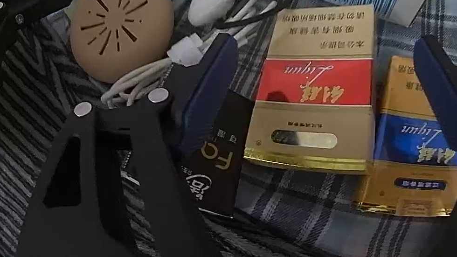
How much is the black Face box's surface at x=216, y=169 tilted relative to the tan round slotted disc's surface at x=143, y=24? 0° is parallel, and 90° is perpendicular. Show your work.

Normal (right, down, forward): [0.52, -0.13, -0.84]
Other normal: [-0.17, -0.10, -0.98]
Result: 41 degrees

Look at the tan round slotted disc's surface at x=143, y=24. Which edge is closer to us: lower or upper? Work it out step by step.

Normal (right, down, forward): [-0.17, -0.10, -0.98]
Result: the lower edge

